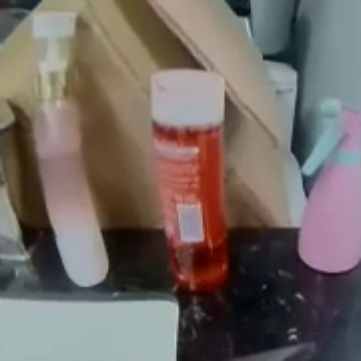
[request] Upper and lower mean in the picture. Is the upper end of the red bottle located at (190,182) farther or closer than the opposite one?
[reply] closer
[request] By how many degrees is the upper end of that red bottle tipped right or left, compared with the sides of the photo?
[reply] 4° left
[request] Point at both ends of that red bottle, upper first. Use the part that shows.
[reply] (188,69) and (205,292)
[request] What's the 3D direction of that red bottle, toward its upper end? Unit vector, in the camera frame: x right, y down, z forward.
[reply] x=-0.08, y=-0.89, z=-0.44
